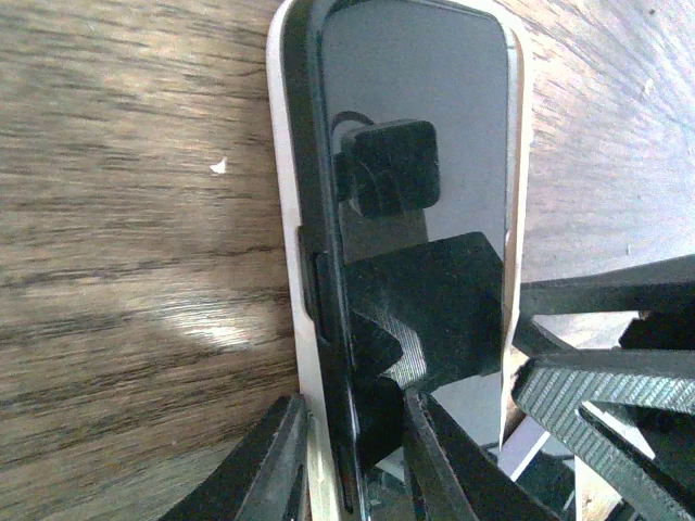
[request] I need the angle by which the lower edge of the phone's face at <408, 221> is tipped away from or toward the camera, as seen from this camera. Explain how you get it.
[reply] Normal (right, down, forward): x=0.63, y=0.15, z=-0.76
Result: Away by 7°
